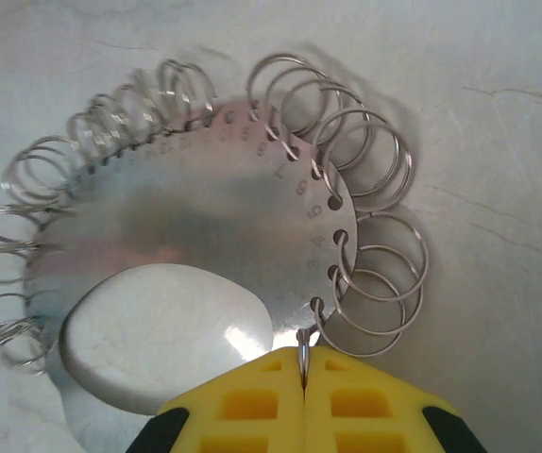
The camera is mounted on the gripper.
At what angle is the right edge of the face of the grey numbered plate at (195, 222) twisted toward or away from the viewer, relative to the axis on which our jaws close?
toward by 27°
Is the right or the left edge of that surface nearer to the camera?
right
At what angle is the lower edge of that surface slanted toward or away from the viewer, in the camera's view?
0°
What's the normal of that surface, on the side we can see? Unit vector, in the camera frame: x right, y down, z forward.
[-0.53, 0.01, -0.85]
